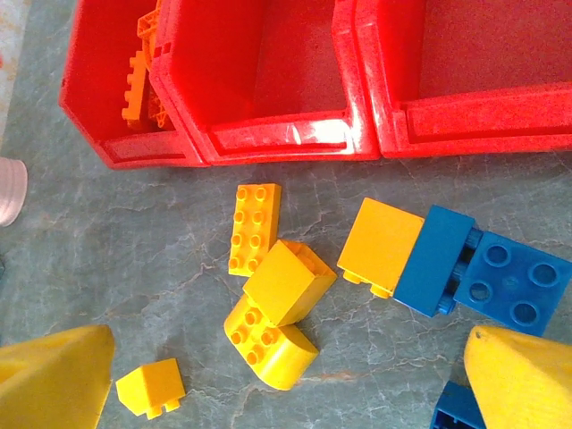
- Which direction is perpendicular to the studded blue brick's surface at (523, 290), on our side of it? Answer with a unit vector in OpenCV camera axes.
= x=-0.52, y=-0.17, z=-0.84
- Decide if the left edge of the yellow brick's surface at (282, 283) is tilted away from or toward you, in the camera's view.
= Away.
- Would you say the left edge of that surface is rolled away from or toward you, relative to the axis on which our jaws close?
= Away.
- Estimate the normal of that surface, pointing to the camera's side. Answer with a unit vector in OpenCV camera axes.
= x=-0.50, y=-0.15, z=-0.85
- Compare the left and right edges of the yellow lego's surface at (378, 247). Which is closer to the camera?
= Right.
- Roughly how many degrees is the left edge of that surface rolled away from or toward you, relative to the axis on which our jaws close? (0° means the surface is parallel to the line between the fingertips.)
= Away by 30°.
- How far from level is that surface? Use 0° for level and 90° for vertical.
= 1°.
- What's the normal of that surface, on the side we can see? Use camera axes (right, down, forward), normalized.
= x=-0.52, y=-0.15, z=-0.84
